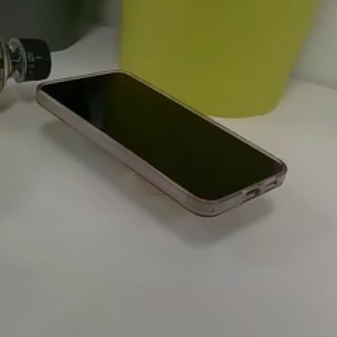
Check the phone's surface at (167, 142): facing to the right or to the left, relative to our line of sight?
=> Right
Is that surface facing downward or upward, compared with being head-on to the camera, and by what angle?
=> Up by 62 deg
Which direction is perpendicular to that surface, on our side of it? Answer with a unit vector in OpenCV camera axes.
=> x=0.16, y=-0.85, z=-0.50
